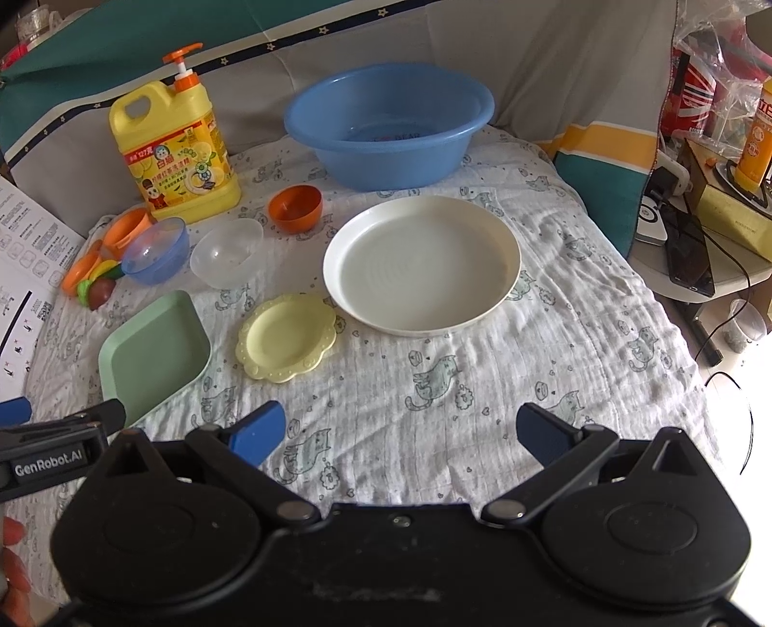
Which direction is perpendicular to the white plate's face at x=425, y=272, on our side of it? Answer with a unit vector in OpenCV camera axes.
x=-0.14, y=-0.60, z=-0.78
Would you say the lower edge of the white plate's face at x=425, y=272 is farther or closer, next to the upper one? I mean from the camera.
closer
